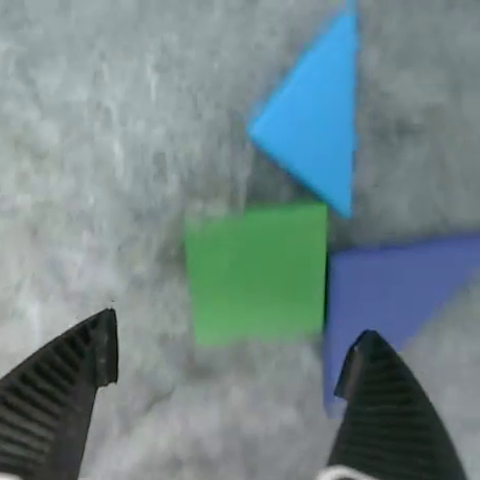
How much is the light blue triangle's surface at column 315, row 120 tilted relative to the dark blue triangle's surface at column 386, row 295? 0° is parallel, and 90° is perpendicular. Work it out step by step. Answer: Normal (right, down, forward): (0.19, 0.33, -0.92)
Other normal: (0.20, 0.34, -0.92)
Result: 1 degree
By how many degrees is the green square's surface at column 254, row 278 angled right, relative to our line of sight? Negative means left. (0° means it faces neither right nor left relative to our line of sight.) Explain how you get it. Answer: Normal (right, down, forward): (0.17, 0.35, -0.92)
Result: 12
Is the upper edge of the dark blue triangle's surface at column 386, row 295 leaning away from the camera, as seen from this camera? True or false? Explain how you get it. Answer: Normal (right, down, forward): (0.20, 0.34, -0.92)
Result: False
